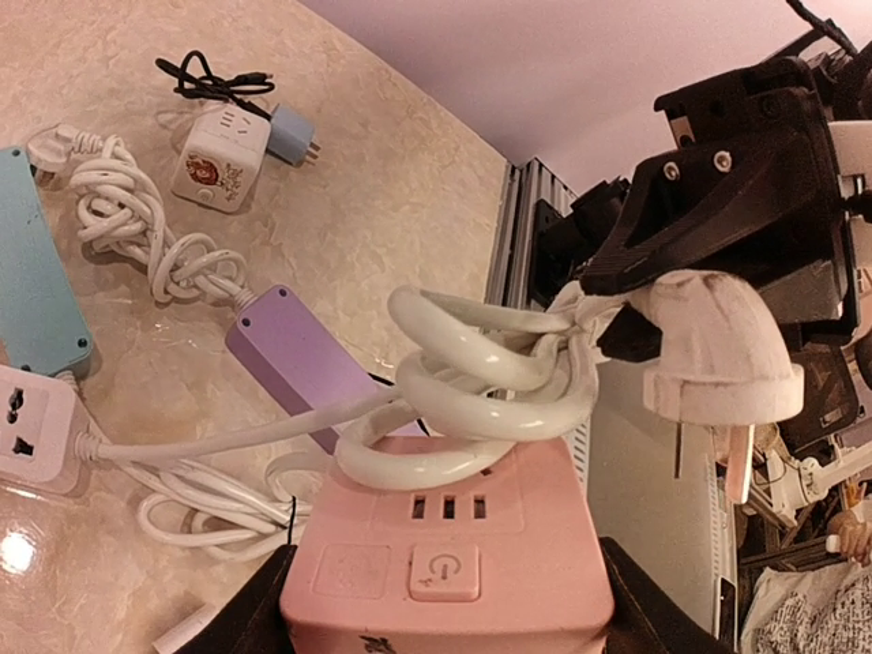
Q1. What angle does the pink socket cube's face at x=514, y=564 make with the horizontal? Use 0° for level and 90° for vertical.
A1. 49 degrees.

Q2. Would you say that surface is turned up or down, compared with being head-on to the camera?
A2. Up.

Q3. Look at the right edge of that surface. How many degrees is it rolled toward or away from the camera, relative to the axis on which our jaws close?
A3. 0 degrees.

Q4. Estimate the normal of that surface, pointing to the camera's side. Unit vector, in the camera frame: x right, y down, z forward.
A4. x=-0.02, y=-0.90, z=-0.44

